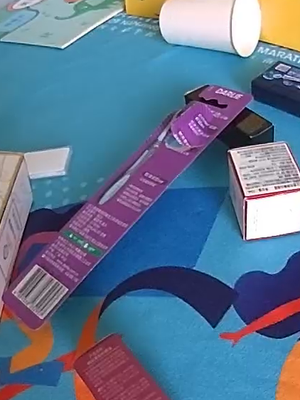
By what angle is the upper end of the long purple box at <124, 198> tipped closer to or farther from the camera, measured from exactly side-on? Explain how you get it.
Ends: upper <238, 83>; lower <16, 318>
Axis, lower to upper (right, down, forward): x=0.64, y=-0.69, z=0.33
Result: 20° farther from the camera
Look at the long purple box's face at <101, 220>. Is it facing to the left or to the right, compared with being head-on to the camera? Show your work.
Normal (right, down, forward): x=-0.25, y=-0.62, z=-0.74
Result: to the left
